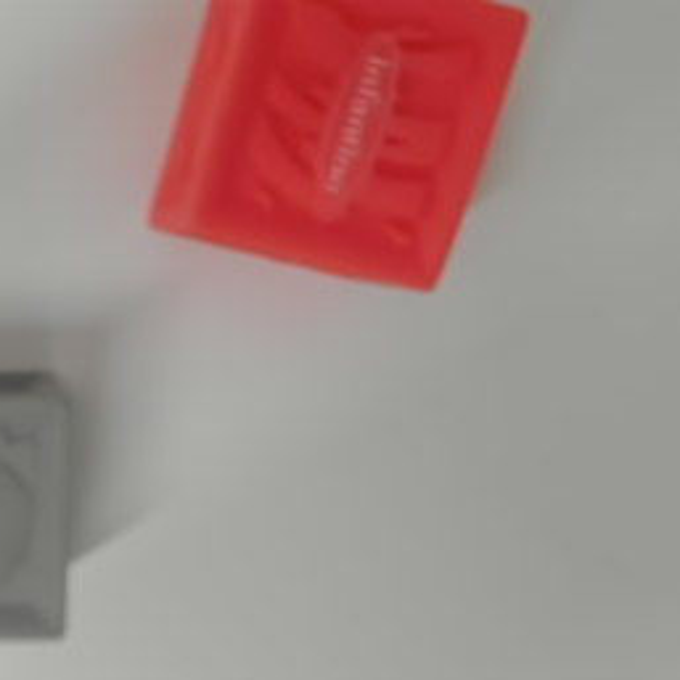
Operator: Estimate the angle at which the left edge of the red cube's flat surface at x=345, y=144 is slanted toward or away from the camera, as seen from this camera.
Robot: toward by 16°
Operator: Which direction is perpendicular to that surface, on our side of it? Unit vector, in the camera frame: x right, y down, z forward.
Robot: [0.27, 0.07, -0.96]
